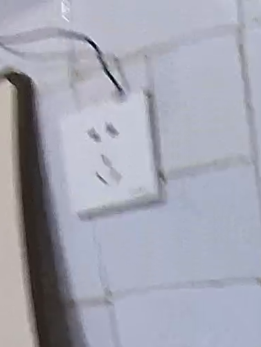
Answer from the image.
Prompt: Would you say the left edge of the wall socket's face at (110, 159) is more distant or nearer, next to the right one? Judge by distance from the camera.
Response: more distant

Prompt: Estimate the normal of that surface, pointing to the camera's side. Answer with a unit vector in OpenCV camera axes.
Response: [-0.53, 0.02, -0.85]

